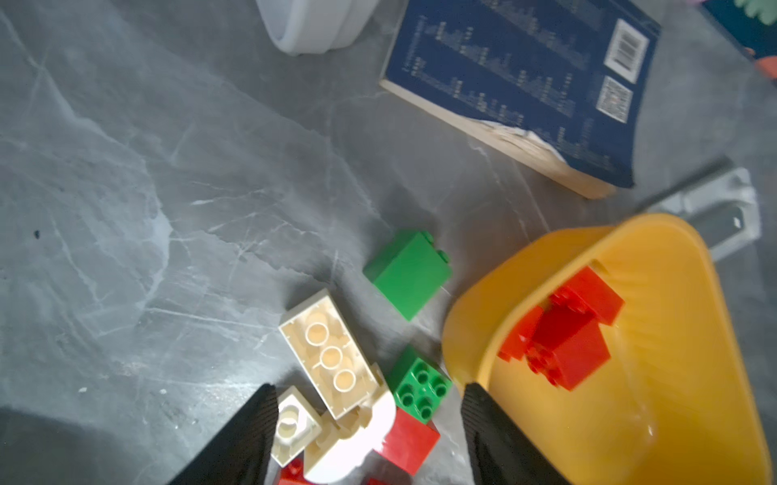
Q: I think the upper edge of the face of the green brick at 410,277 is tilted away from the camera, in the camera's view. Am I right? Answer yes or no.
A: no
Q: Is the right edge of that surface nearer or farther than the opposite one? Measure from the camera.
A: farther
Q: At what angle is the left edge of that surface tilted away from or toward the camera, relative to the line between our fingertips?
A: 11° toward the camera
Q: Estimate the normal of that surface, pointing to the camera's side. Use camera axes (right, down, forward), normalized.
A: x=0.24, y=0.10, z=-0.96
